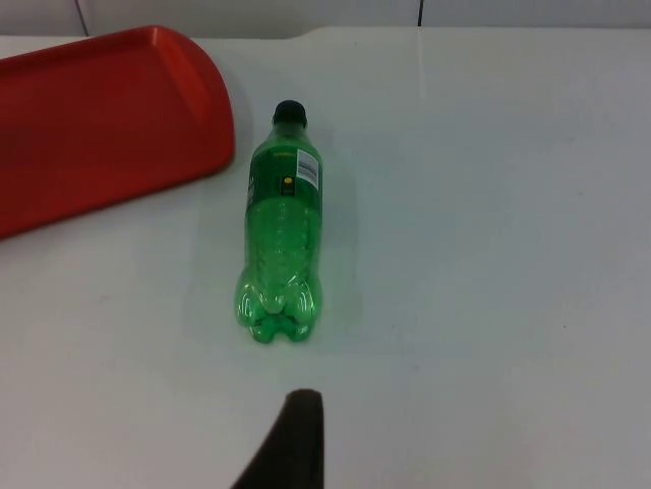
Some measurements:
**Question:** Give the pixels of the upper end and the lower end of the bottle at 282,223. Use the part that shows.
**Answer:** 288,100 and 275,343

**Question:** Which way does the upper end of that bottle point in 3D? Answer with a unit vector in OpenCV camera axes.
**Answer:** (0.00, -0.81, 0.58)

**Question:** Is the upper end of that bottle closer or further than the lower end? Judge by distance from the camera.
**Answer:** Further

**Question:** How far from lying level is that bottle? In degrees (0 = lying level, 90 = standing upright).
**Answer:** 5°

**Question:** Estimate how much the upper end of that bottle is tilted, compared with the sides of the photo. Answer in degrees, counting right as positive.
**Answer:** 3

